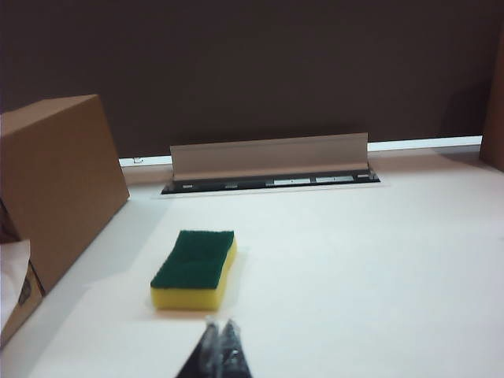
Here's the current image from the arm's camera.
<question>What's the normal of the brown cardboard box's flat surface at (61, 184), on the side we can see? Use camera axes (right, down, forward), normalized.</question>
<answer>[0.99, -0.07, -0.14]</answer>
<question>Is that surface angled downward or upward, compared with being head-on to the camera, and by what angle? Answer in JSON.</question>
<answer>{"direction": "up", "degrees": 7}</answer>
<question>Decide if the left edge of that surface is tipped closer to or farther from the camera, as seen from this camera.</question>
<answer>closer</answer>
